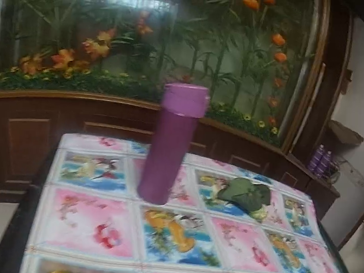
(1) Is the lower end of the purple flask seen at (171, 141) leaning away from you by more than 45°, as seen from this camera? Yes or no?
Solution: No
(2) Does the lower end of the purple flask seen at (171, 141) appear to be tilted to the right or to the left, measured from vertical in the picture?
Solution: Left
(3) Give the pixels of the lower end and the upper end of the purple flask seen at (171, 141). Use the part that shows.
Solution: (149, 202) and (190, 81)
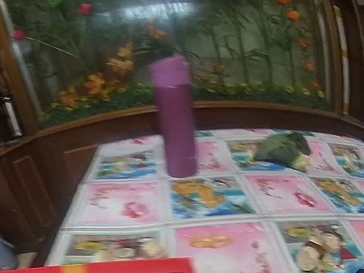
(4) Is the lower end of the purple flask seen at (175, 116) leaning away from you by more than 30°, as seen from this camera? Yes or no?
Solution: No
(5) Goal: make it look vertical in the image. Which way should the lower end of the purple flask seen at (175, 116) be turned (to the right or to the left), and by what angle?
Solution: Turn it left by 6°
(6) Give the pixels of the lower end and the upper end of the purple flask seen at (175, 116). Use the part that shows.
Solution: (180, 177) and (168, 56)
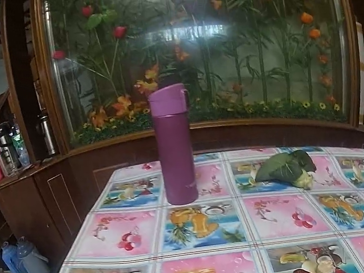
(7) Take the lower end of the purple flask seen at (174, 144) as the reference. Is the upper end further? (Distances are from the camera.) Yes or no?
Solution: No
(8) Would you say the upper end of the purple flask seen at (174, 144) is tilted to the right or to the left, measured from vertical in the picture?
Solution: Left
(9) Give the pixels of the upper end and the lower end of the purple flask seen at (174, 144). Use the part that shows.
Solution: (166, 84) and (183, 204)
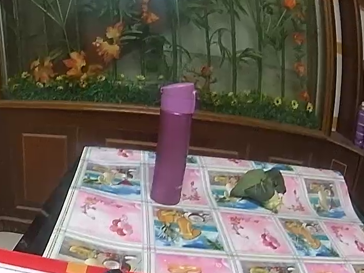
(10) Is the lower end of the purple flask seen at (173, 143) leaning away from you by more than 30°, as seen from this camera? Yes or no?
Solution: No
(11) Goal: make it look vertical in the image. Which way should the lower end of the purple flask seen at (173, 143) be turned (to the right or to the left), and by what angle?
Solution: Turn it right by 7°
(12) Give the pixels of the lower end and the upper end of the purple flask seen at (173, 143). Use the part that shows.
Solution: (163, 204) and (178, 81)
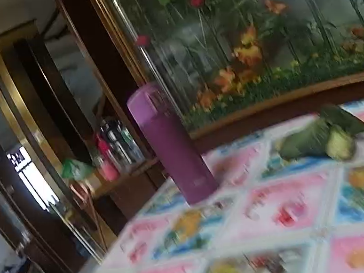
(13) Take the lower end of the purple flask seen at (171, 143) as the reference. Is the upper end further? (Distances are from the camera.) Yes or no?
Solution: No
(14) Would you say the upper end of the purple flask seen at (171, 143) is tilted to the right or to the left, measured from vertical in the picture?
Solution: Left
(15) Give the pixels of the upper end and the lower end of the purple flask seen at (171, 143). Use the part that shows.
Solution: (139, 88) and (204, 199)
